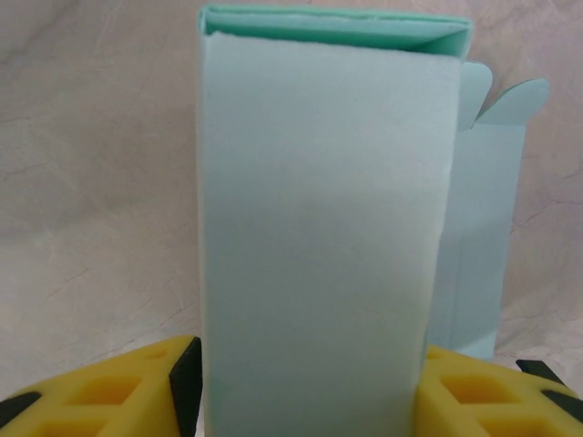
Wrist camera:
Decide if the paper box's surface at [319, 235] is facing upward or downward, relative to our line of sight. downward
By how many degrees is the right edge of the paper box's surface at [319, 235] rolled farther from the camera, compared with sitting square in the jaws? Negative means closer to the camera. 2
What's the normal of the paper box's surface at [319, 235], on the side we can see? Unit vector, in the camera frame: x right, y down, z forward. [0.05, 0.19, -0.98]
